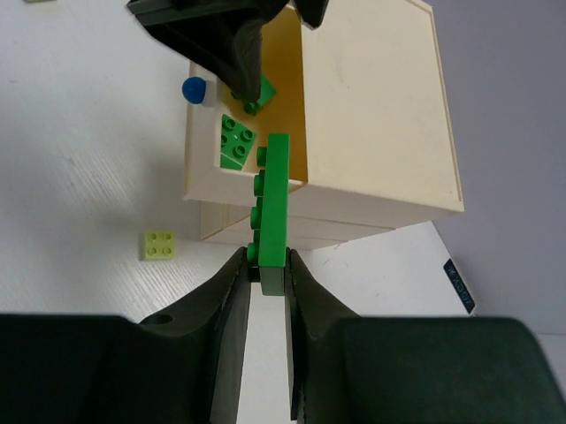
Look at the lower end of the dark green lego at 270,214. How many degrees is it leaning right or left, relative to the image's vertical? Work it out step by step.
Ends: lower 264,295; upper 275,133
Result: 4° left.
